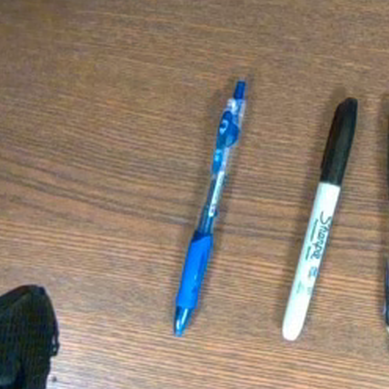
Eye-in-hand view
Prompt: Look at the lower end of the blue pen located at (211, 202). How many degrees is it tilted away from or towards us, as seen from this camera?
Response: away by 2 deg

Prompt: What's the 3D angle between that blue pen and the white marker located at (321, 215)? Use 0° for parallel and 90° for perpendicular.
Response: 2 deg

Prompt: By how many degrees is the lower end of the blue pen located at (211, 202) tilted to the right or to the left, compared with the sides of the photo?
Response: left by 14 deg

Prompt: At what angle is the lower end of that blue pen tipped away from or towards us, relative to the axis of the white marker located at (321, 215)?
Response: 0 deg

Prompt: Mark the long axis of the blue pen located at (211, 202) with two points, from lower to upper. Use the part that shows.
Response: (178, 335) and (242, 80)

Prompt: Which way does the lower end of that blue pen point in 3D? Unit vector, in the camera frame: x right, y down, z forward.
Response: (-0.23, 0.97, 0.03)

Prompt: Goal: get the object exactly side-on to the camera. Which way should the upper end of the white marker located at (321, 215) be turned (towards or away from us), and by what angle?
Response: turn it away from us by 1 deg

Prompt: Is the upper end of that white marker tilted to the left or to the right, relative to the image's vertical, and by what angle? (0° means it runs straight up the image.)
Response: right by 14 deg

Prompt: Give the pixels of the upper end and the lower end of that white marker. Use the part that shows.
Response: (350, 98) and (290, 340)

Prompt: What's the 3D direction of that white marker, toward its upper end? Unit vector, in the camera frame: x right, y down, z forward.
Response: (0.26, -0.96, -0.03)

